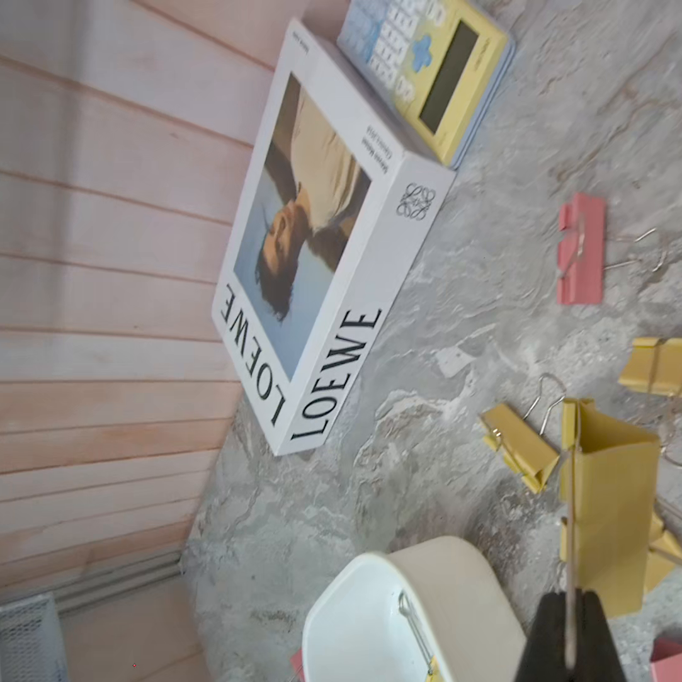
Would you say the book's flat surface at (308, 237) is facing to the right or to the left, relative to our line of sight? left
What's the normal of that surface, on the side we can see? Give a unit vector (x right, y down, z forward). (-0.88, 0.01, -0.48)
